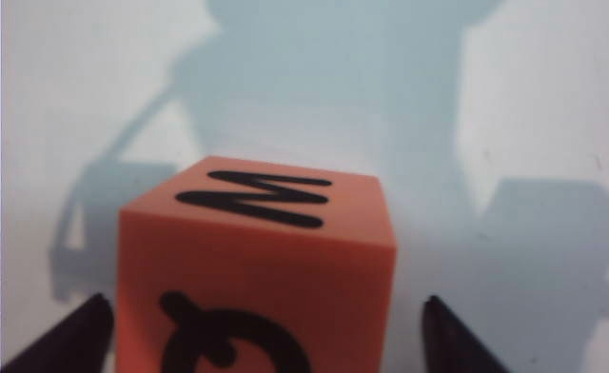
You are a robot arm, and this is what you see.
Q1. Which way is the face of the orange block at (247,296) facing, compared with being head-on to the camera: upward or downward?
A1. down

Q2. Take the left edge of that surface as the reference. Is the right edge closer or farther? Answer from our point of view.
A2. closer

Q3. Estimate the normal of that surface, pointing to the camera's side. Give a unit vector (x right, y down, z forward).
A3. x=-0.08, y=0.25, z=-0.96

